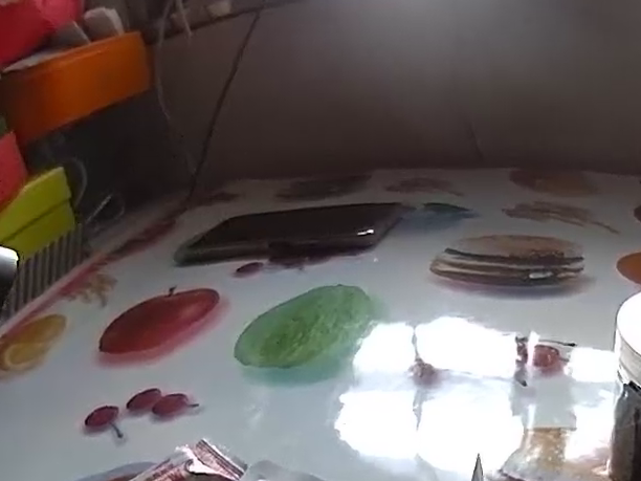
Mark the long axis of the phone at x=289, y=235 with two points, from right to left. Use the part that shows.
x=405, y=224 and x=174, y=251
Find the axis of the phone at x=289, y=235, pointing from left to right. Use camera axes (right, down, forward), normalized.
x=0.92, y=-0.07, z=-0.38
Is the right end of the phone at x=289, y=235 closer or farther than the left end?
Closer.
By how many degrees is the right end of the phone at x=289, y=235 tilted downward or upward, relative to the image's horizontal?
7 degrees up.
